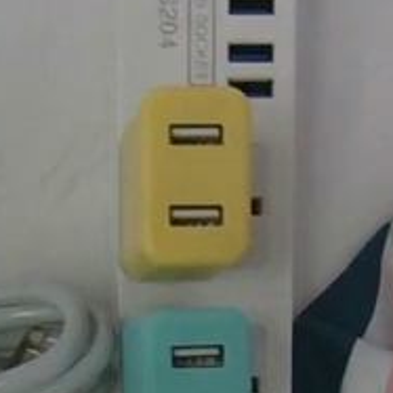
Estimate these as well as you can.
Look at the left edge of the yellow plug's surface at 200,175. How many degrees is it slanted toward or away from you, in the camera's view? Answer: toward by 12°
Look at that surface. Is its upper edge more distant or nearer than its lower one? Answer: more distant
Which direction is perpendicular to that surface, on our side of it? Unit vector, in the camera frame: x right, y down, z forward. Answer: (0.20, -0.17, -0.96)
